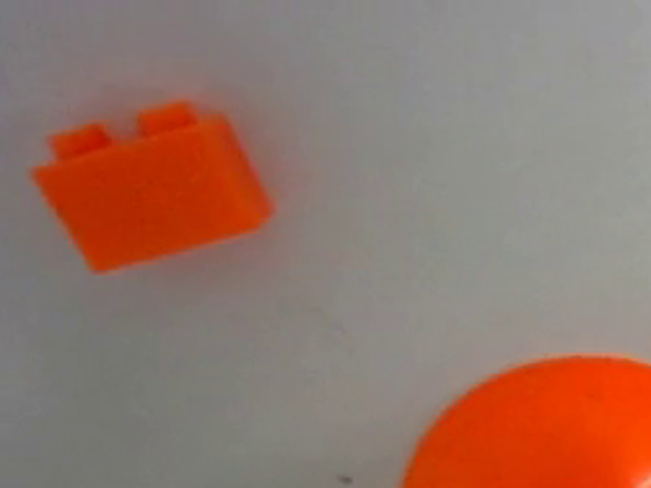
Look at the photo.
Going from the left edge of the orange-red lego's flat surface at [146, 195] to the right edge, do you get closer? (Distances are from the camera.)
Yes.

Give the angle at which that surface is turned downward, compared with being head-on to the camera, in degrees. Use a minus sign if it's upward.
11

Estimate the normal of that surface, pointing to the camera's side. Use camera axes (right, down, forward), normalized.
[-0.18, 0.20, -0.96]

